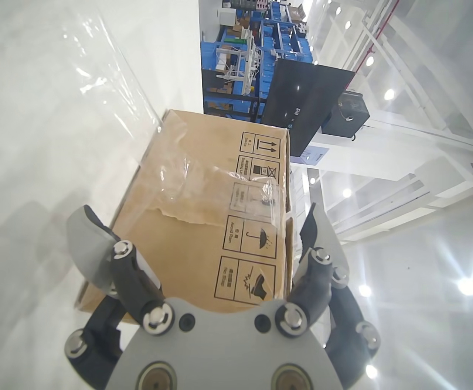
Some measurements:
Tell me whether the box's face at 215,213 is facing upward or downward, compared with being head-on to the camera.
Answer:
upward
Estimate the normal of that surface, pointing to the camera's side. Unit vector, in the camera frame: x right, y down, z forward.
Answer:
[0.12, -0.47, -0.87]
